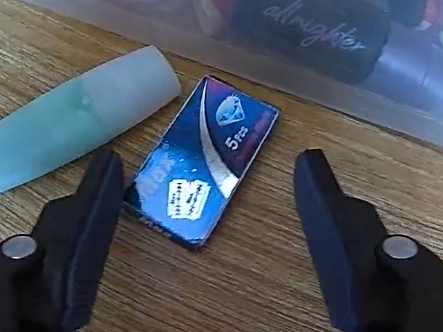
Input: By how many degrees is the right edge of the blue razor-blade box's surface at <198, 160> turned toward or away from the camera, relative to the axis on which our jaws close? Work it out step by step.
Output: Normal (right, down, forward): x=0.01, y=-0.29, z=-0.96
Line between the fingertips: x=1.00, y=0.00, z=0.04
Result: toward by 1 degree
